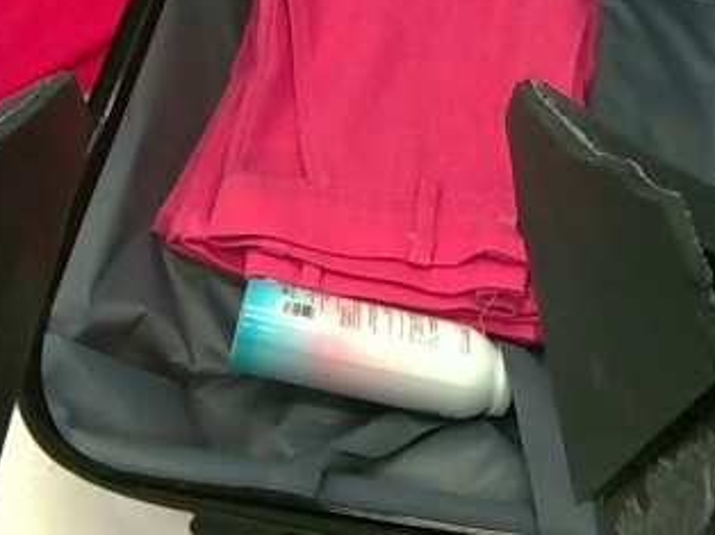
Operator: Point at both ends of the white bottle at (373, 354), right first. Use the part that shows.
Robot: (512, 386) and (238, 321)
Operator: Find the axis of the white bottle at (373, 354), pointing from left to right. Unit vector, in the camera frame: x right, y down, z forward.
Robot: x=0.97, y=0.22, z=0.11
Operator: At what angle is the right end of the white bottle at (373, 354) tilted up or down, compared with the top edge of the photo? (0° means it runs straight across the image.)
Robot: Down by 13 degrees
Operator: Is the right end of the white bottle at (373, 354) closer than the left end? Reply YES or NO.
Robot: NO
